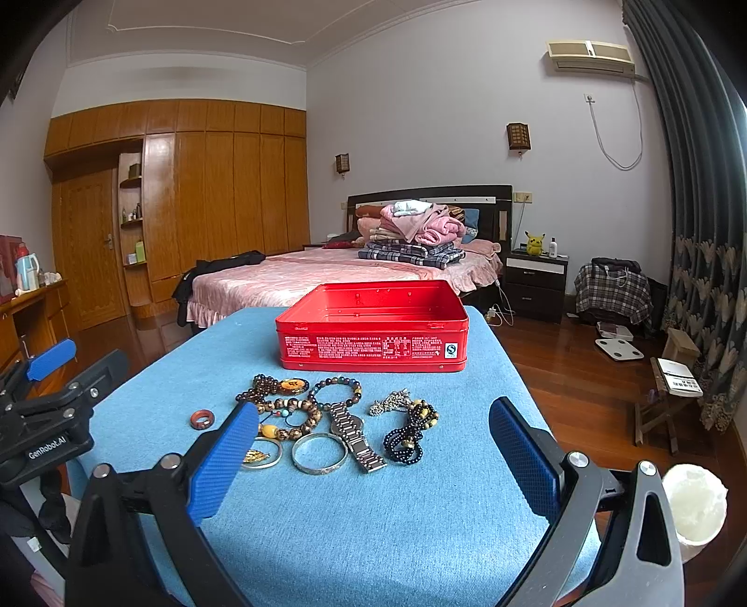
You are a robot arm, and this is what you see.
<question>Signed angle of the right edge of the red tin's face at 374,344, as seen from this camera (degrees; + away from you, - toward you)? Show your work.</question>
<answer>Normal (right, down, forward): [-0.11, 0.27, -0.96]
Result: -7</answer>
